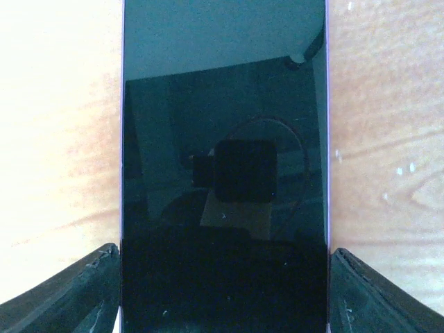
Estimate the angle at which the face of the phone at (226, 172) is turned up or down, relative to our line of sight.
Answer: up by 1 degree
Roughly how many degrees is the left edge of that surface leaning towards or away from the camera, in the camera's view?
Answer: away by 2 degrees
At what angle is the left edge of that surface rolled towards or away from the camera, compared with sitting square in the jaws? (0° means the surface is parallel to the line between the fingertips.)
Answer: away by 2 degrees
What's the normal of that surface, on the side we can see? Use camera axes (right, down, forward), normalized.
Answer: (-0.06, -0.05, -1.00)
